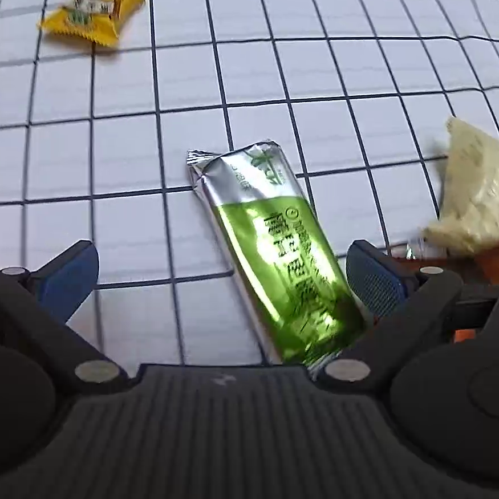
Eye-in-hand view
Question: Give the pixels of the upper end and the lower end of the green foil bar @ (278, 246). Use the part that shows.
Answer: (227, 135) and (328, 356)

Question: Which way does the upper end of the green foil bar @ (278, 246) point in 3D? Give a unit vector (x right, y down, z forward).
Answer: [-0.40, -0.91, 0.15]

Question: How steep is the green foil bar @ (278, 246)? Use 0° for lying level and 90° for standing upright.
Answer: 0 degrees

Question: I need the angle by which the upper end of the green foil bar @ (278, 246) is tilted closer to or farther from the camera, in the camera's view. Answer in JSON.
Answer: {"direction": "farther", "degrees": 8}

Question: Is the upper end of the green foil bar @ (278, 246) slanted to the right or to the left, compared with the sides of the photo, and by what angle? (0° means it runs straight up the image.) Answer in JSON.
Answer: {"direction": "left", "degrees": 24}

